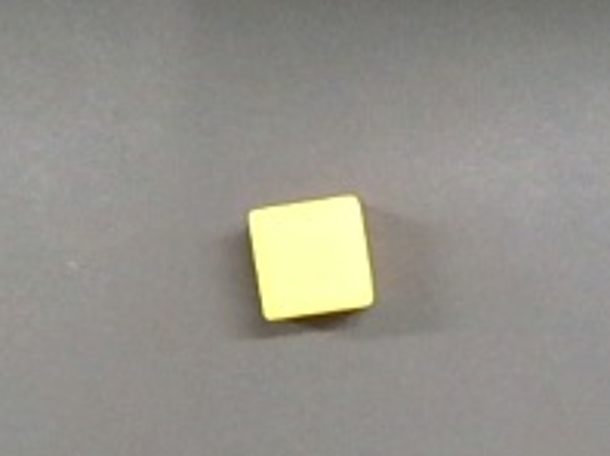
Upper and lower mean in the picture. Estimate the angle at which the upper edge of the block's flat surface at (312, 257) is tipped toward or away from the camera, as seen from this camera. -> 5° away from the camera
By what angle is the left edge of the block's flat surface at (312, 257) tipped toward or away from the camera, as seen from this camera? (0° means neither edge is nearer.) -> 2° away from the camera
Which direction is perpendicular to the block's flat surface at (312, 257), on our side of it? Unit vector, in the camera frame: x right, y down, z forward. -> x=-0.04, y=-0.12, z=-0.99
